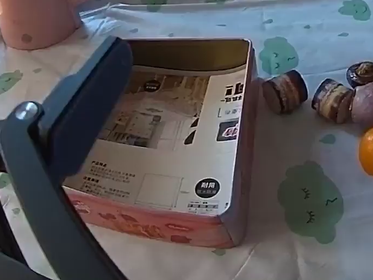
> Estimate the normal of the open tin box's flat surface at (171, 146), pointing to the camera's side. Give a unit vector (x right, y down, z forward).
x=-0.21, y=-0.64, z=-0.73
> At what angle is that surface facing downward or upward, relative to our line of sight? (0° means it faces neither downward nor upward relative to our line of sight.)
41 deg up.
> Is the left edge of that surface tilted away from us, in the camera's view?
Yes.
